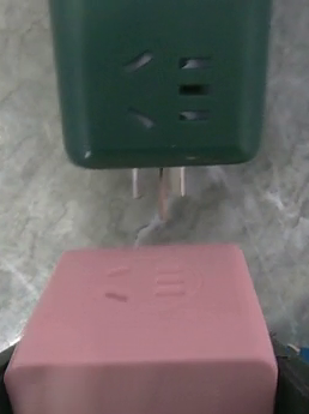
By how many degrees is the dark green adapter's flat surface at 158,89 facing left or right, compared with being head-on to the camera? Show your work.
Normal (right, down, forward): x=0.02, y=0.30, z=-0.95
Result: Right by 2 degrees
